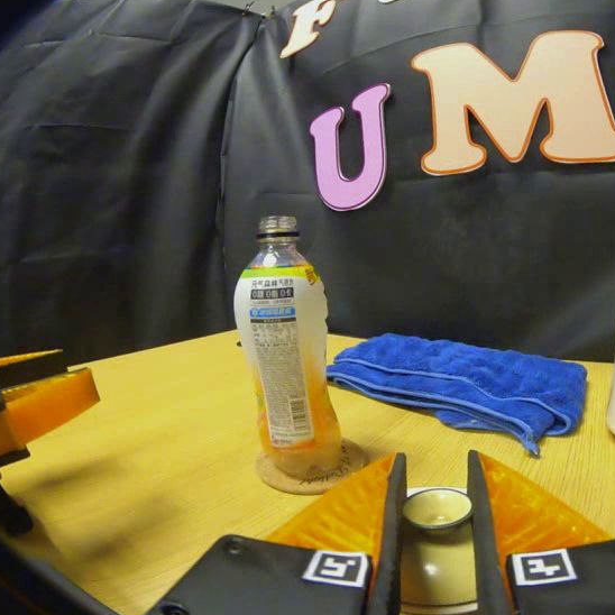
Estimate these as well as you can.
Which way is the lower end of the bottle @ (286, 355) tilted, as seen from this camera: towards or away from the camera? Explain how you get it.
Ends: lower (317, 492); upper (276, 216)
Axis, upper to lower (right, down, forward): [0.08, 0.99, 0.11]
Result: Away
